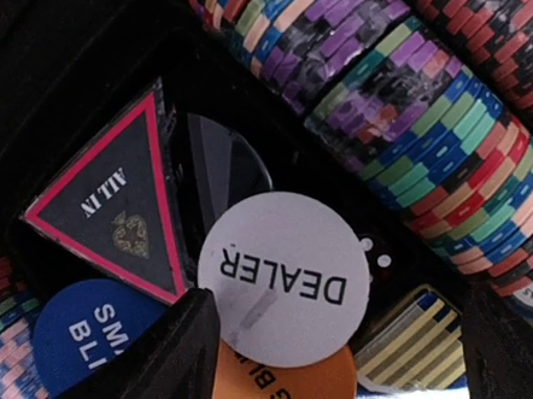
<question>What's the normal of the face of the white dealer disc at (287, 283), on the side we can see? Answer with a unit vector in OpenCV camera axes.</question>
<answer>[-0.29, 0.03, -0.96]</answer>
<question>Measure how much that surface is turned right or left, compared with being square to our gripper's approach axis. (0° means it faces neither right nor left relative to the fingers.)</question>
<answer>7 degrees left</answer>
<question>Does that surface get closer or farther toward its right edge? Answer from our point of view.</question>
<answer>closer</answer>
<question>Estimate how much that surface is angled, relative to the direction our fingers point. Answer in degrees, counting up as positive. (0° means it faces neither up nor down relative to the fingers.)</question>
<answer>37</answer>
